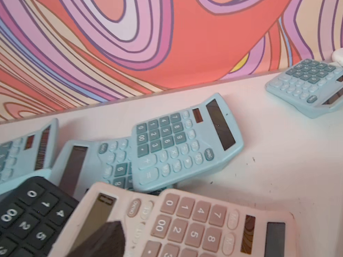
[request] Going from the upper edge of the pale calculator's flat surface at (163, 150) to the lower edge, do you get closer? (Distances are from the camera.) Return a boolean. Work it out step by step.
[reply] Normal (right, down, forward): (-0.26, -0.71, -0.65)
Result: True
